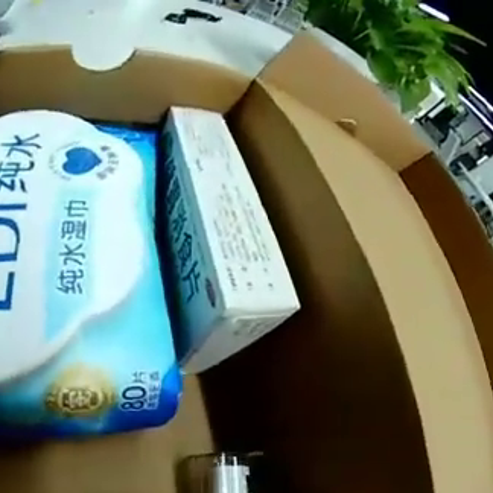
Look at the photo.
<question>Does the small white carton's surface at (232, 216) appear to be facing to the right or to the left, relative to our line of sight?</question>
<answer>Right</answer>
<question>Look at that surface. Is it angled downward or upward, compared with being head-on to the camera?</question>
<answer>Up</answer>
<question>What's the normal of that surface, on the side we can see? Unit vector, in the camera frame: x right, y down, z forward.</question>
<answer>x=0.43, y=-0.59, z=-0.68</answer>
